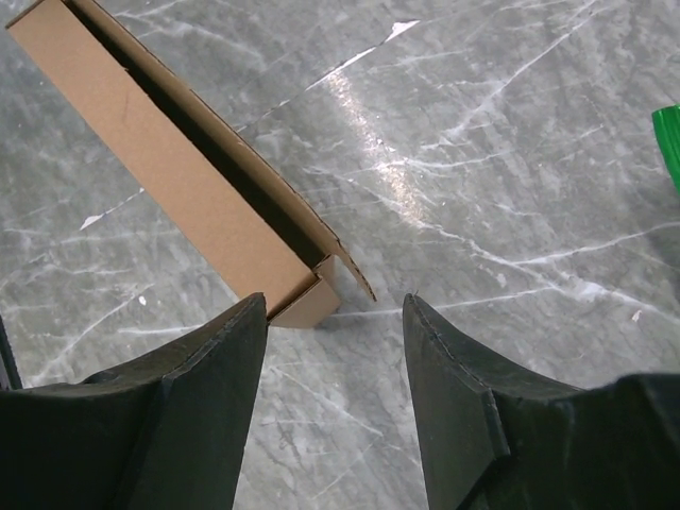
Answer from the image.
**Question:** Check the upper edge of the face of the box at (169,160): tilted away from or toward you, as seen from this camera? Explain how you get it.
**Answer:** Normal (right, down, forward): (-0.08, -0.17, -0.98)
Result: Away

